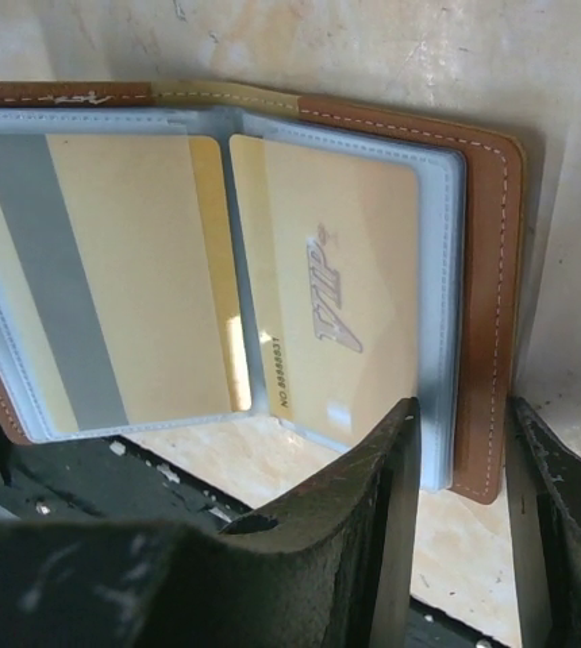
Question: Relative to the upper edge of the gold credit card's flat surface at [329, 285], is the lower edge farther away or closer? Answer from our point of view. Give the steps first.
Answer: Normal (right, down, forward): (-0.64, 0.44, -0.63)
Result: farther away

